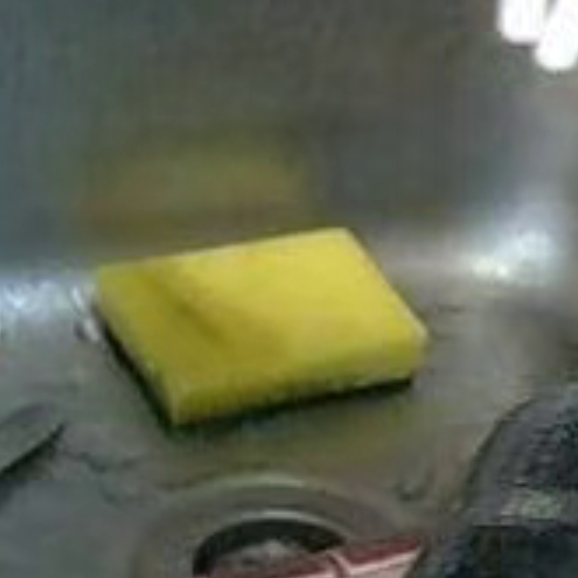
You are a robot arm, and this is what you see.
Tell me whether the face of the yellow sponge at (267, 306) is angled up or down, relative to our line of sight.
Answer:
up
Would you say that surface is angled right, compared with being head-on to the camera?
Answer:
yes
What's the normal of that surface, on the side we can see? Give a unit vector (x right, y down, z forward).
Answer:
[0.13, -0.68, -0.72]
